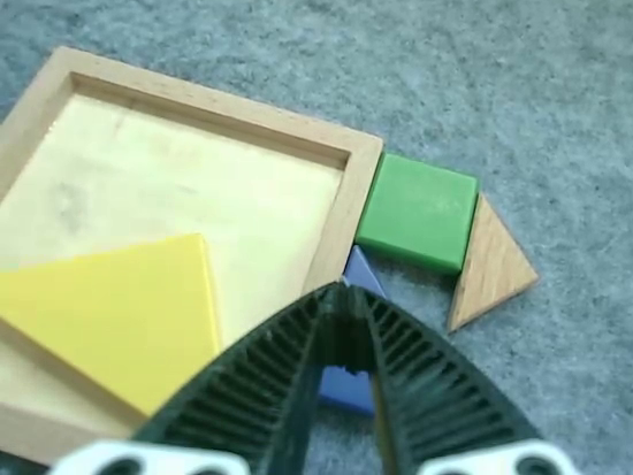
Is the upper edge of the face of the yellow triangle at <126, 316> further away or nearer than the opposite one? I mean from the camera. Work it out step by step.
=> Normal (right, down, forward): x=0.01, y=-0.40, z=-0.92
Result: further away
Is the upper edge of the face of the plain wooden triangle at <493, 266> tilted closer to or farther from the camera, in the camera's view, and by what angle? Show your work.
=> Normal (right, down, forward): x=0.00, y=-0.32, z=-0.95
Result: 16 degrees farther from the camera
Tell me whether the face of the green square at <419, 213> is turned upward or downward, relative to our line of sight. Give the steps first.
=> Normal (right, down, forward): x=-0.05, y=-0.39, z=-0.92
Result: upward
